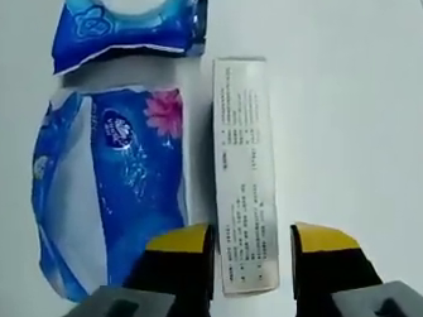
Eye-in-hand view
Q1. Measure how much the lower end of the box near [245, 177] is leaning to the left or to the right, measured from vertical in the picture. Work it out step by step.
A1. Ends: lower [251, 294]; upper [241, 58]
Result: to the right by 3°

